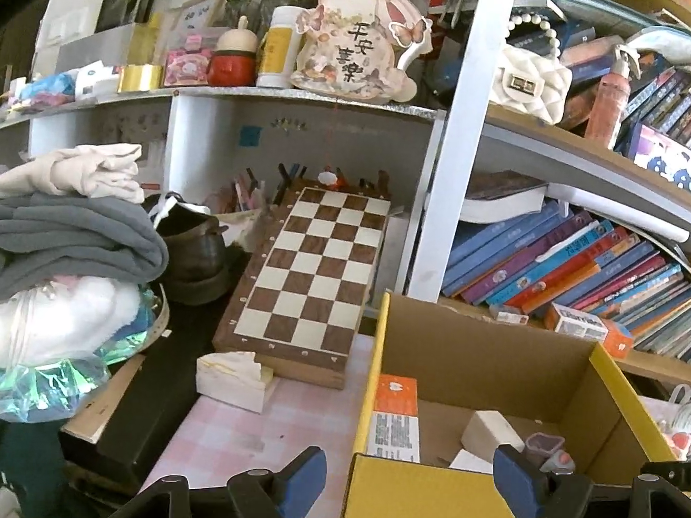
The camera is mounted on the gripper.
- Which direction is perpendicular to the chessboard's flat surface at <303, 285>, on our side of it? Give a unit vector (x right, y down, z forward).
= x=0.04, y=-0.68, z=-0.73
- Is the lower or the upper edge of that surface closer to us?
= lower
